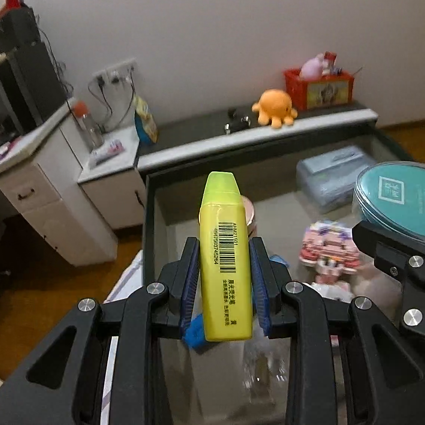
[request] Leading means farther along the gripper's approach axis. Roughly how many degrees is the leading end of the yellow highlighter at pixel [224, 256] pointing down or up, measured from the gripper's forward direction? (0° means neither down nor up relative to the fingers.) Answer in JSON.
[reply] {"direction": "up", "degrees": 38}
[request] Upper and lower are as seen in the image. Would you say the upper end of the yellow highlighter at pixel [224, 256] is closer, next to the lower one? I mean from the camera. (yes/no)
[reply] No
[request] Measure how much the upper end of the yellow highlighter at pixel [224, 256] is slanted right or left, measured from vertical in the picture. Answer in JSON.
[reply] {"direction": "left", "degrees": 3}
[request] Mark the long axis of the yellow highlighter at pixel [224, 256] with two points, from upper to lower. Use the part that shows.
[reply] [220, 171] and [229, 340]
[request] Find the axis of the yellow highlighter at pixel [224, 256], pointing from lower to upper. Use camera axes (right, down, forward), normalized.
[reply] (-0.02, -0.87, 0.50)
